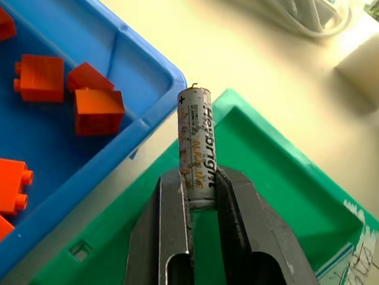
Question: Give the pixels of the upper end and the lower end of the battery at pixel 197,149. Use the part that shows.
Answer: 193,86 and 200,210

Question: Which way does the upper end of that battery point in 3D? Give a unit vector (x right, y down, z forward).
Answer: (-0.04, -0.87, 0.50)

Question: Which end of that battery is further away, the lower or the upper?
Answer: upper

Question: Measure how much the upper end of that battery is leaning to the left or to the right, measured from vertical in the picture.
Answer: left by 3 deg

